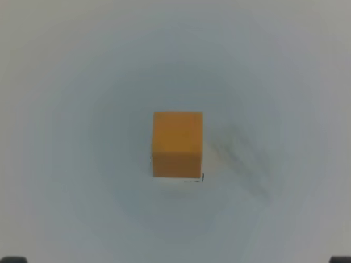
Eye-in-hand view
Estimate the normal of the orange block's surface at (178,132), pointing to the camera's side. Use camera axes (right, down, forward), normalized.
[-0.02, -0.52, -0.86]
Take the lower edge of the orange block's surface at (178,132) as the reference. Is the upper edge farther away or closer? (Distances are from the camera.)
farther away
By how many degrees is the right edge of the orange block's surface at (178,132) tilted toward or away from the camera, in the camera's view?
1 degree toward
